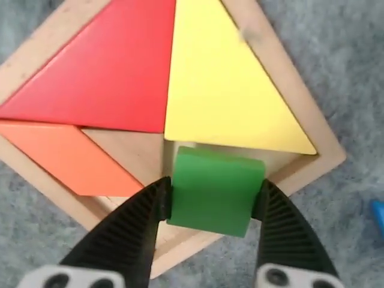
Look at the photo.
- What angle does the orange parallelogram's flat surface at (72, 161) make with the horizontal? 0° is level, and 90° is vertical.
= 1 degree
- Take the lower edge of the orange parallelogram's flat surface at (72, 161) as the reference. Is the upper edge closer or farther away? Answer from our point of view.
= Closer
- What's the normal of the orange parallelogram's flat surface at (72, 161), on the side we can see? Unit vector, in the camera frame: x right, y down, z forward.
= x=0.07, y=0.41, z=-0.91
